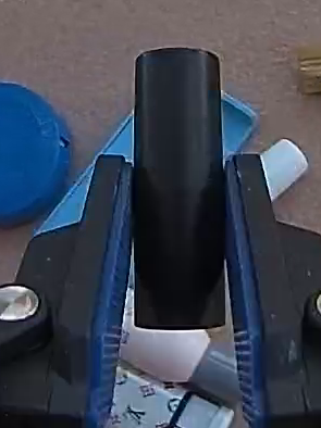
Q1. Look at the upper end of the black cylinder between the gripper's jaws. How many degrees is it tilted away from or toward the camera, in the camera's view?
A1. 3 degrees away from the camera

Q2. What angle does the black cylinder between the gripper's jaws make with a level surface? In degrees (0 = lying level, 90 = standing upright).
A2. 12 degrees

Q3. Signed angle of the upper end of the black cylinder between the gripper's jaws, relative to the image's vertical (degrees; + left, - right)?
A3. -1

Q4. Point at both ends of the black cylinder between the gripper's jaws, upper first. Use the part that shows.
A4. (182,48) and (176,328)

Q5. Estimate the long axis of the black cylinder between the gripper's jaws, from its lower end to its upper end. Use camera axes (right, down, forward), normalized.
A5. (0.03, -1.00, 0.01)

